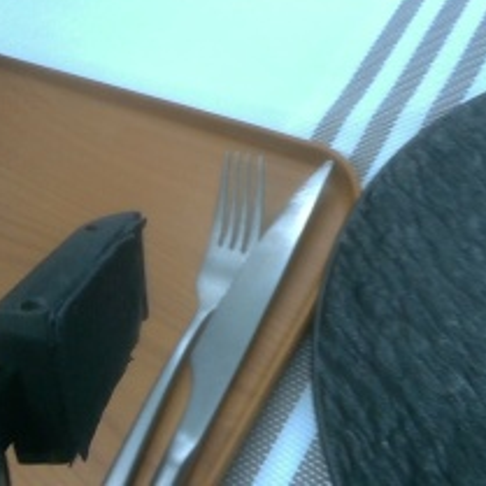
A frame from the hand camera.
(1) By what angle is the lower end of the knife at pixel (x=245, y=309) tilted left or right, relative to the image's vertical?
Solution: Left by 27 degrees
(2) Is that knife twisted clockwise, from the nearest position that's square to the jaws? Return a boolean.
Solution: True
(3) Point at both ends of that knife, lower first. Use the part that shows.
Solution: (x=157, y=484) and (x=322, y=157)
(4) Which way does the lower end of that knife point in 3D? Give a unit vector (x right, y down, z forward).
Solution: x=-0.46, y=0.86, z=-0.22
